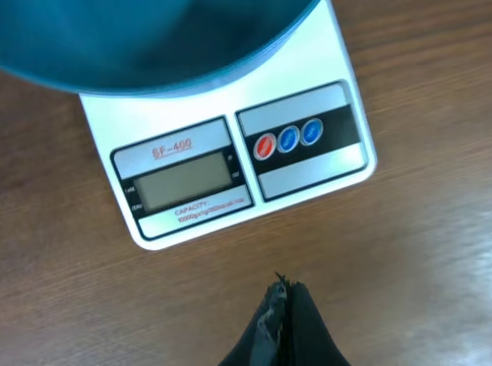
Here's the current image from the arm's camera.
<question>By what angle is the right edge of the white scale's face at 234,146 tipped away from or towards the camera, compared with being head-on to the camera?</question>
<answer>3 degrees towards the camera</answer>
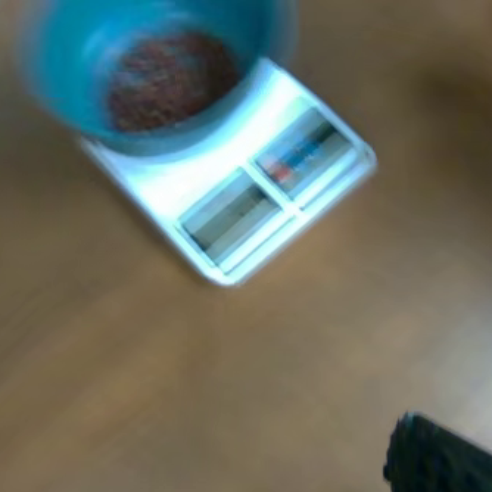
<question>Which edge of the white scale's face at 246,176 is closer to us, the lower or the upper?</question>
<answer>the lower edge</answer>
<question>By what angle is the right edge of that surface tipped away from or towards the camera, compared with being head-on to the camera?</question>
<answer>4 degrees away from the camera</answer>
